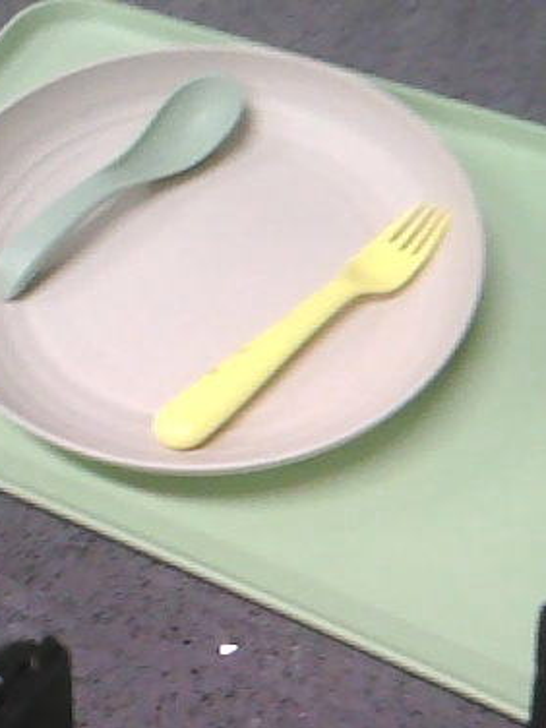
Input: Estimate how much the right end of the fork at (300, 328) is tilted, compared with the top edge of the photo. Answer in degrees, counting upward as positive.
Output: 39
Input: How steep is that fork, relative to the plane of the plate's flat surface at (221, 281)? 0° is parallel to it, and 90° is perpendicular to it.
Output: 2 degrees
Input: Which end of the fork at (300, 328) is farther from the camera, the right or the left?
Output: right
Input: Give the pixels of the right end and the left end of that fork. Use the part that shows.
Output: (446, 211) and (159, 440)
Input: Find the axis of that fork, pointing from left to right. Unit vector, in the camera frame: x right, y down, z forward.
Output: (0.70, -0.56, 0.44)
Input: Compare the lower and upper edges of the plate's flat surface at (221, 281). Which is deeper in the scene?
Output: upper
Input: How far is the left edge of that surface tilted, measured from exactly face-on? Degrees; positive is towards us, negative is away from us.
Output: -3
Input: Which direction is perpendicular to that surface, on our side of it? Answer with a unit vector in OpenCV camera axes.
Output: (0.00, -0.58, -0.82)
